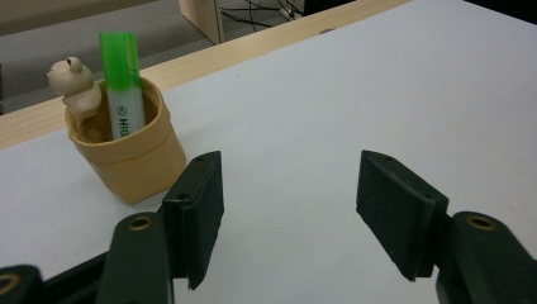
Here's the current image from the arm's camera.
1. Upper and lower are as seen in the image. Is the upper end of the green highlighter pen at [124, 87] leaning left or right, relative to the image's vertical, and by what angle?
Left by 6°
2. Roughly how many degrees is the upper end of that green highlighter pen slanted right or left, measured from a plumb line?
Right by 22°
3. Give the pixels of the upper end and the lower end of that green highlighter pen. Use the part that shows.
[118, 32] and [129, 138]
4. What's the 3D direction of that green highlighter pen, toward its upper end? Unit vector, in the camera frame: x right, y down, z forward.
(0.00, -0.98, -0.20)
